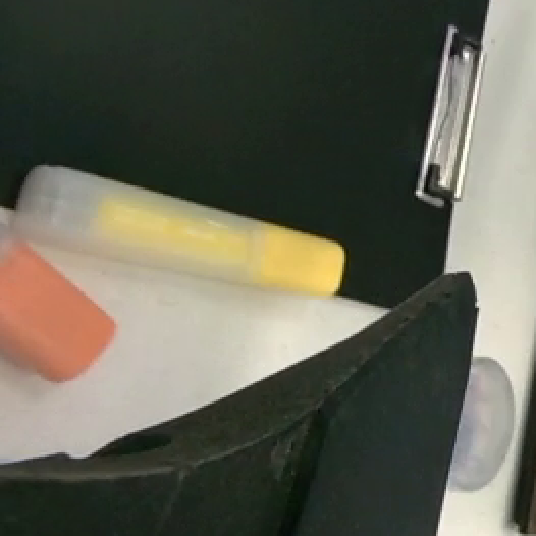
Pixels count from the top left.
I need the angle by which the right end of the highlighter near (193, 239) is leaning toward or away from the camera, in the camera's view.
Away by 32°.
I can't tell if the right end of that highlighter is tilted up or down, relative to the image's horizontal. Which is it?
Down.
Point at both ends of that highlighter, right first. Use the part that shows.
(342, 276) and (18, 197)
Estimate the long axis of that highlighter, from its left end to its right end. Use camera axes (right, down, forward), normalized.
(0.78, 0.22, 0.59)
